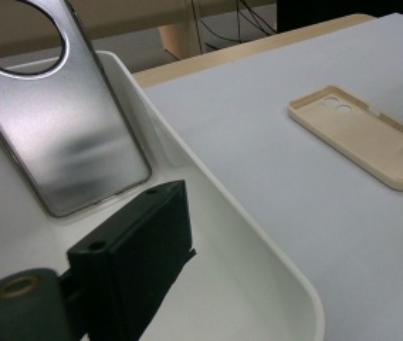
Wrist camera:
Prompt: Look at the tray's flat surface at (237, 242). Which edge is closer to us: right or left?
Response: right

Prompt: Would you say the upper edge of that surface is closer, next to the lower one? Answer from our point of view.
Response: yep

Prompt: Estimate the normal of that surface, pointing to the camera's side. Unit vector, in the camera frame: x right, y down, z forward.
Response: x=-0.89, y=0.40, z=-0.23

